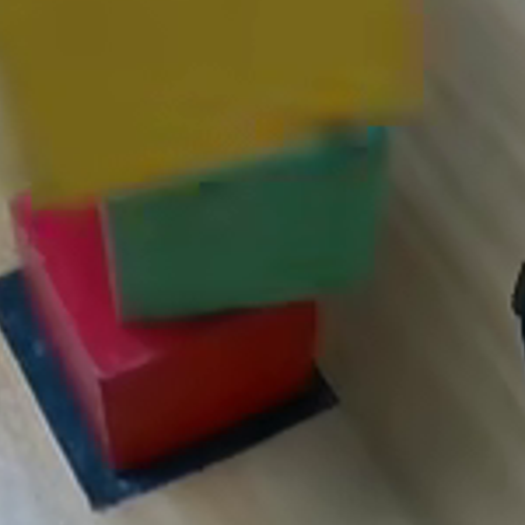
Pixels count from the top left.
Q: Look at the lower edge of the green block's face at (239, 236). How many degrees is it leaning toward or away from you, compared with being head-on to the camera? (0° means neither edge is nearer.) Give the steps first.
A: Normal (right, down, forward): (0.19, 0.81, -0.55)
Result: 54° away
